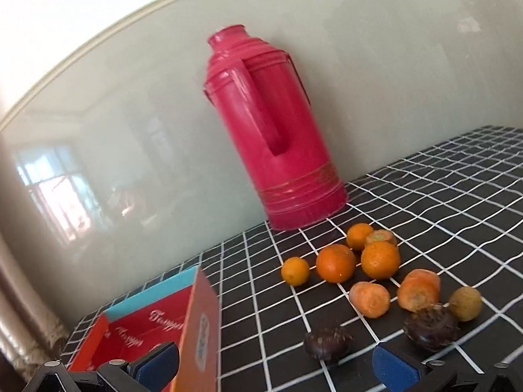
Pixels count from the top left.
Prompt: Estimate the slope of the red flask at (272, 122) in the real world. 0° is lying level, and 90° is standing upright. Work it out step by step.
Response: Ends: upper (226, 27); lower (315, 222)
Axis, lower to upper (right, down, forward): (-0.41, -0.88, -0.25)
Up: (-0.42, -0.88, -0.22)
Result: 88 degrees

